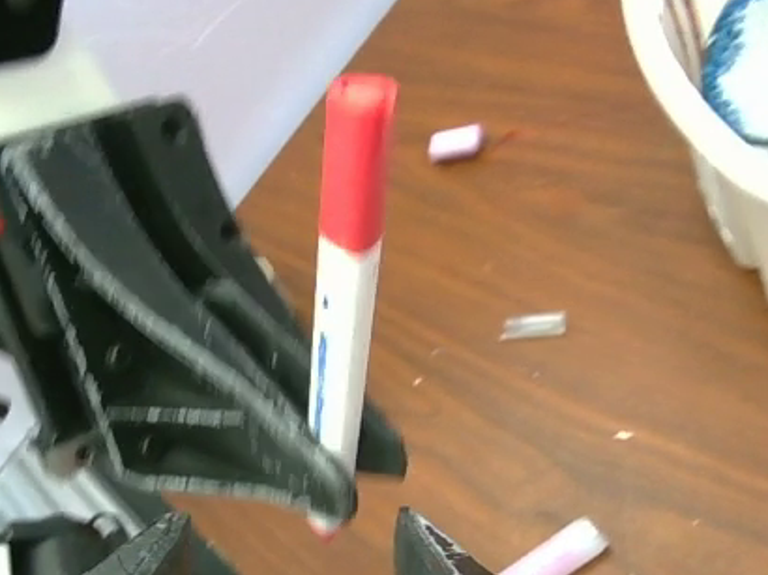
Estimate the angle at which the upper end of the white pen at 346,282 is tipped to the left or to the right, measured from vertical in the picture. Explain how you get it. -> Ends: upper 362,74; lower 331,469
Result: Right by 4 deg.
